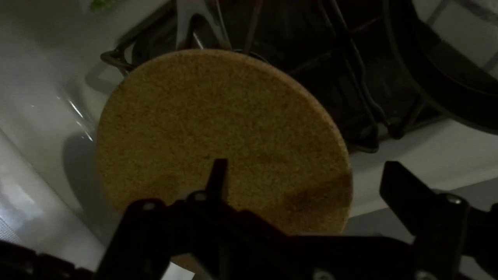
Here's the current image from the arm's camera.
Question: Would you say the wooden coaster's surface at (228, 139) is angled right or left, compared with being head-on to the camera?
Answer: left

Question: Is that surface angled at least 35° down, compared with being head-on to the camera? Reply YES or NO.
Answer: NO

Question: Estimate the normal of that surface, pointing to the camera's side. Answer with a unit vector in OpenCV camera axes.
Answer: (-0.25, 0.42, -0.87)

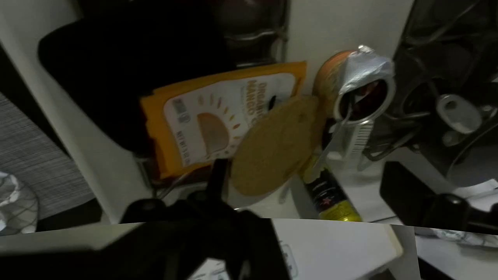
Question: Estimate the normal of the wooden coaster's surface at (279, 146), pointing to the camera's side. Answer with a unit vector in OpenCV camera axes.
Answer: (0.60, 0.54, -0.58)

